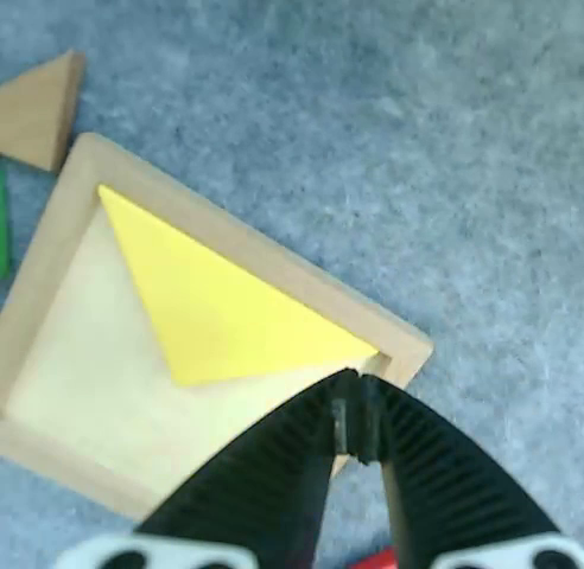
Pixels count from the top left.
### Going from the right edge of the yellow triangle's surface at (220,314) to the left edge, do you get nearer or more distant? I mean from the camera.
More distant

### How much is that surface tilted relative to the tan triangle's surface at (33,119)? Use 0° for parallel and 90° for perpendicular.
4°

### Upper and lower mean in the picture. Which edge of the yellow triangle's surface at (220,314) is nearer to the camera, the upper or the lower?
Upper

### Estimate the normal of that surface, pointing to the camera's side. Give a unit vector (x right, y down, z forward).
(-0.17, 0.34, -0.92)

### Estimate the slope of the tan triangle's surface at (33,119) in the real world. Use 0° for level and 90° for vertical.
4°

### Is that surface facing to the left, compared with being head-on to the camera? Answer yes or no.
Yes

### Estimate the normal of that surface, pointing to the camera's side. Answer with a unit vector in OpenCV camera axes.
(-0.11, 0.37, -0.92)

